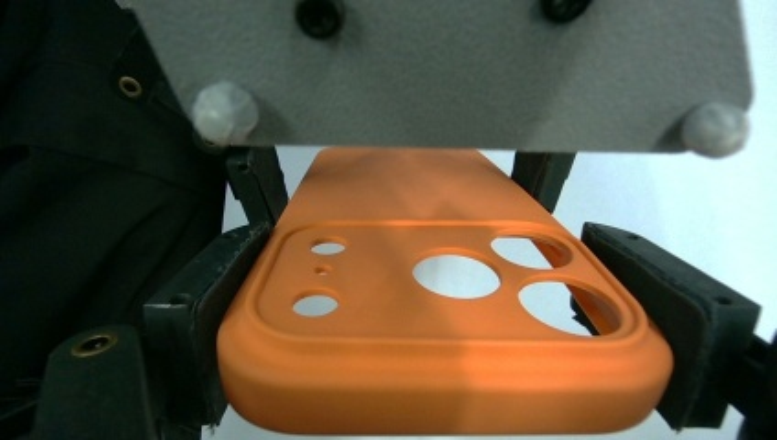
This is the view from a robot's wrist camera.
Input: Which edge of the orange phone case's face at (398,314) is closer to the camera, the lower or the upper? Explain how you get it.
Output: Normal (right, down, forward): (0.02, -0.86, -0.51)
Result: Lower
